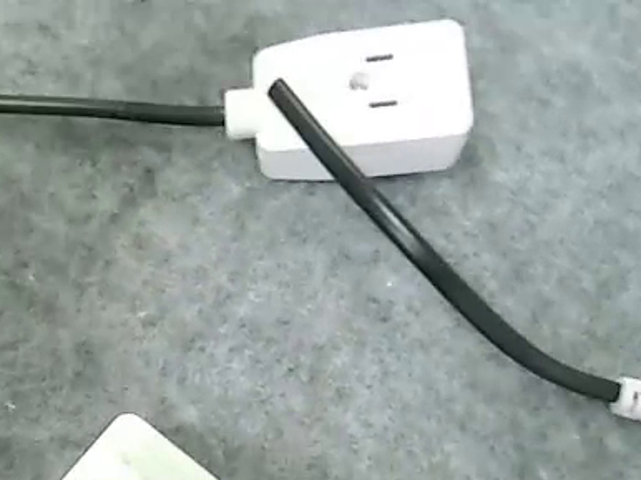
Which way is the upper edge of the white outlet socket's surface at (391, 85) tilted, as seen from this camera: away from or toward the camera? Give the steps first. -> Normal (right, down, forward): x=0.04, y=-0.38, z=-0.93
Result: away
